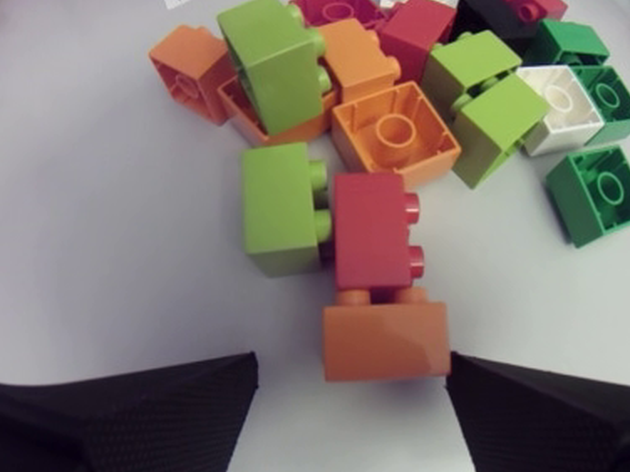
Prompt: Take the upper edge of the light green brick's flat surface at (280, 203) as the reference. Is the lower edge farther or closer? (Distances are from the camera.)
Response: closer

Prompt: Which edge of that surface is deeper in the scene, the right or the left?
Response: left

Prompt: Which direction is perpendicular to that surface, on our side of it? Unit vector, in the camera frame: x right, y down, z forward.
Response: [-0.09, -0.30, -0.95]

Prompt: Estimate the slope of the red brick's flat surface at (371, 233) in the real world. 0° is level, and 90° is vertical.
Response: 1°

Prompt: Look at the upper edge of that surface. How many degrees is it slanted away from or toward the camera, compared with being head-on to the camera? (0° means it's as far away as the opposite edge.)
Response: 17° away

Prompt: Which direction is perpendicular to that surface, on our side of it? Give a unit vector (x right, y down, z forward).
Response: [-0.08, -0.29, -0.95]

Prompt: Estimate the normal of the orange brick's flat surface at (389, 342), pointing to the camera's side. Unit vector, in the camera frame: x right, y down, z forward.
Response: [-0.08, -0.25, -0.96]

